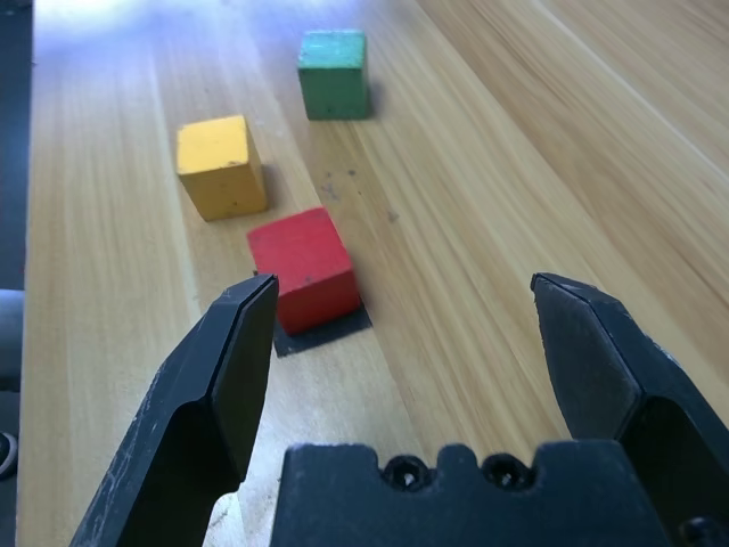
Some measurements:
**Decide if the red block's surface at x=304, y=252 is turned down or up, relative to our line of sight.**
Up.

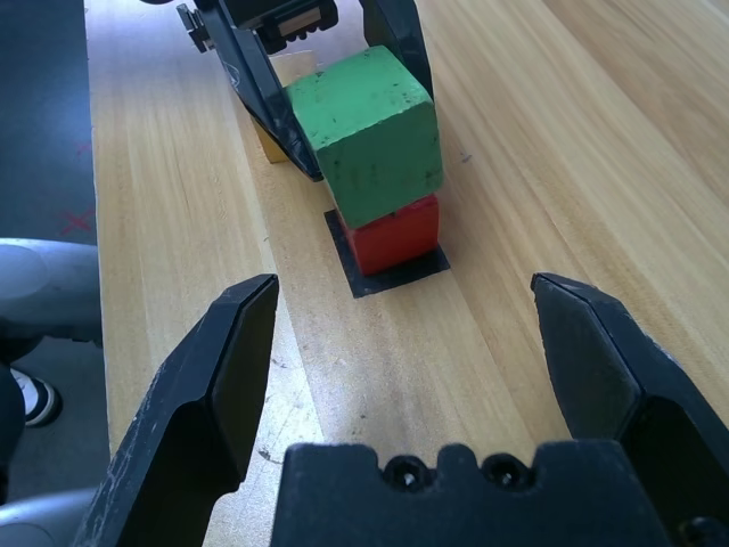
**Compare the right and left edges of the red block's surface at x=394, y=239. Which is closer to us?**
Left.

